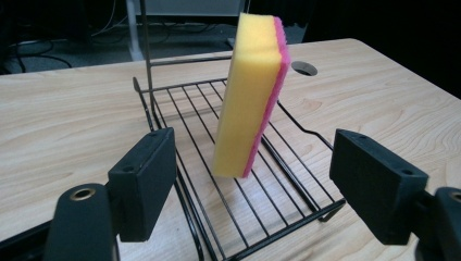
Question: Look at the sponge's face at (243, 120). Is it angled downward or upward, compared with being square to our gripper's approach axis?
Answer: down

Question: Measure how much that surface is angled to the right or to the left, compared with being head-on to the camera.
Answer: left by 6°

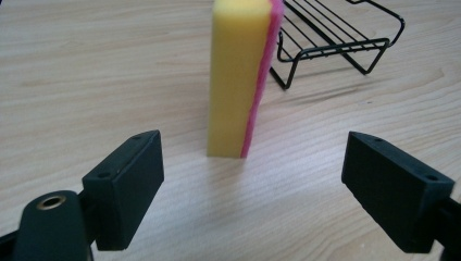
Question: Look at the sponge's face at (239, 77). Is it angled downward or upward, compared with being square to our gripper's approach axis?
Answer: down

